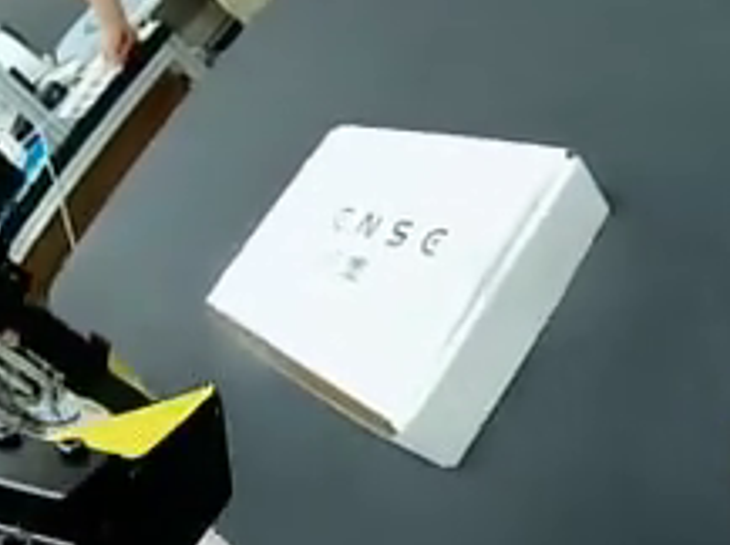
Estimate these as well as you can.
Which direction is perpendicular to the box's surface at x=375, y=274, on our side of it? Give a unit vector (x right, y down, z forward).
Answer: (-0.61, -0.53, -0.59)
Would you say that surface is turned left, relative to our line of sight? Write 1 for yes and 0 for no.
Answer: 1
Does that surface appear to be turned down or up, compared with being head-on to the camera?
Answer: up
